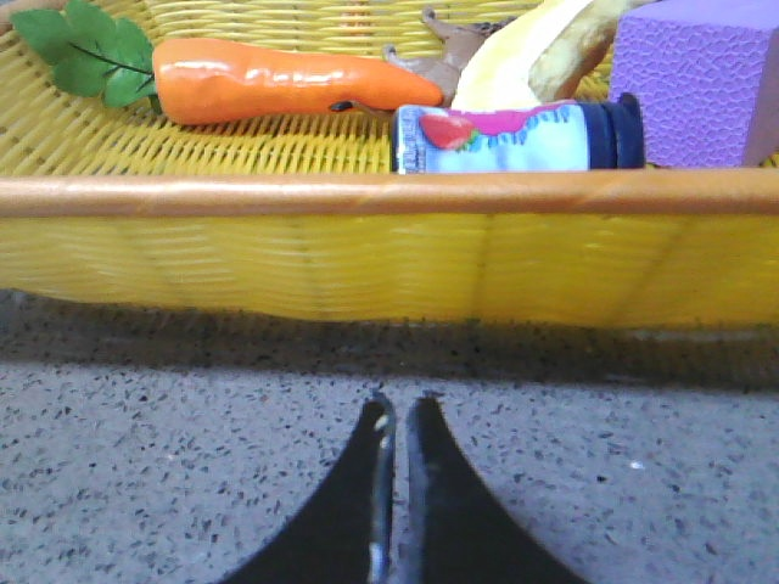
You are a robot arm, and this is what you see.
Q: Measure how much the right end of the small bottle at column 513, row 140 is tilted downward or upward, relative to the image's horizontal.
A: 1° up
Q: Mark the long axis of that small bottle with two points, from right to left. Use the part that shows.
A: column 646, row 137 and column 392, row 142
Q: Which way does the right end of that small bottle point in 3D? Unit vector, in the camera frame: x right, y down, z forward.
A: (1.00, 0.00, -0.06)
